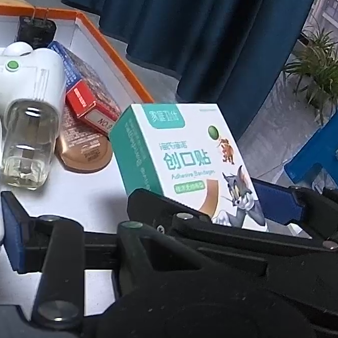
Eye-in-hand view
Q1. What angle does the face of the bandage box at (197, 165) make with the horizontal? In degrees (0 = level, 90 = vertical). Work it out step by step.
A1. Normal (right, down, forward): [0.52, -0.48, -0.71]
Up: [0.46, -0.63, -0.62]
Result: 11°

